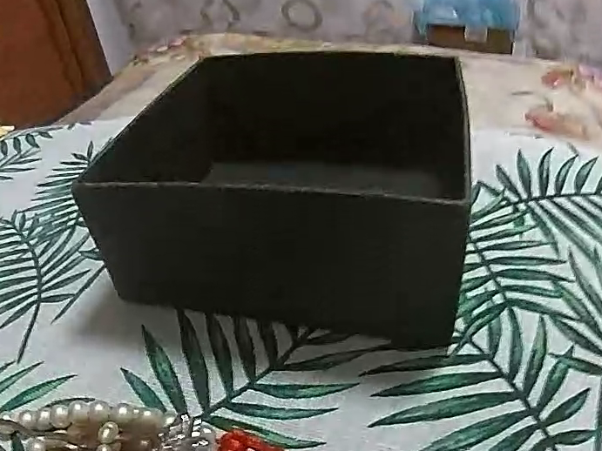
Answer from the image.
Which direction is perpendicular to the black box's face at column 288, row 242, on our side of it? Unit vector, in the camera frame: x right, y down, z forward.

[-0.24, 0.59, -0.77]

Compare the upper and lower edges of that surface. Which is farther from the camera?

the lower edge

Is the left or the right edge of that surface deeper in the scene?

the left edge

